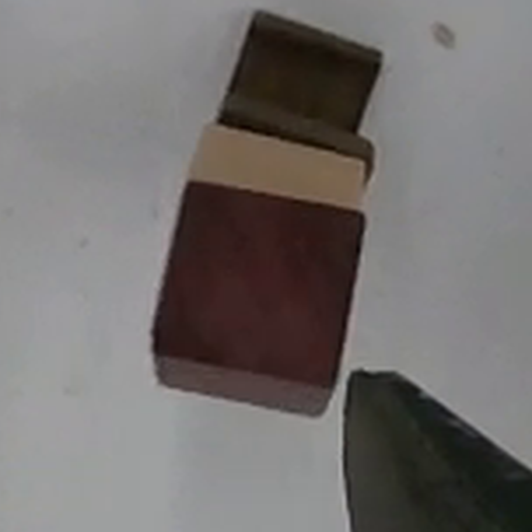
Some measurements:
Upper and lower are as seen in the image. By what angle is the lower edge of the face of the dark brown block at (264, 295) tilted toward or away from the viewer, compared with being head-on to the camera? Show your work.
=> Normal (right, down, forward): x=0.11, y=-0.08, z=-0.99
Result: 3 degrees toward
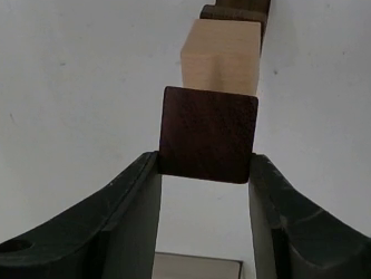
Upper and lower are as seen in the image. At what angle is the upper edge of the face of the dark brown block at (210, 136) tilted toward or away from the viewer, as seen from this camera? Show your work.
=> Normal (right, down, forward): x=-0.12, y=0.22, z=-0.97
Result: 12 degrees toward
